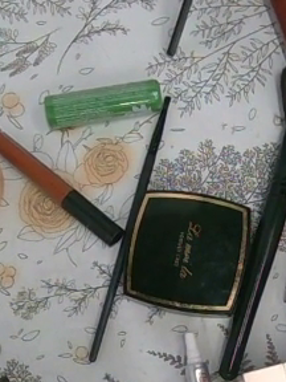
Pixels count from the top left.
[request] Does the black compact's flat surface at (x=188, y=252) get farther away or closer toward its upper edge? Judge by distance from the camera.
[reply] farther away
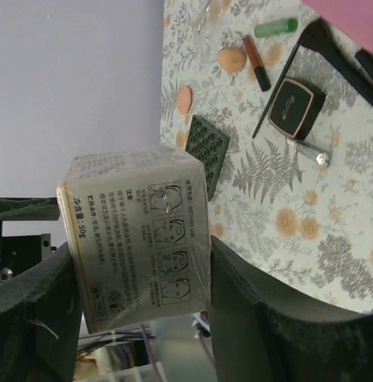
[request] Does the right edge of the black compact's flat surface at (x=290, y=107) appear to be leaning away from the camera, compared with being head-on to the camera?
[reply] no
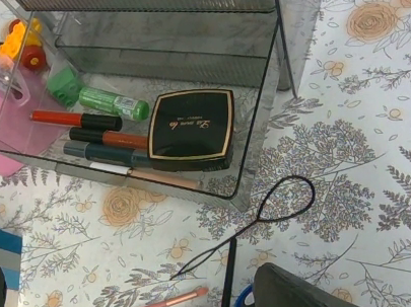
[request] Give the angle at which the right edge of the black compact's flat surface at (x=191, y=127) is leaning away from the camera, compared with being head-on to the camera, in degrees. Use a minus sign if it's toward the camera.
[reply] -14
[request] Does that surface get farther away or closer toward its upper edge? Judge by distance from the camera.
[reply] farther away
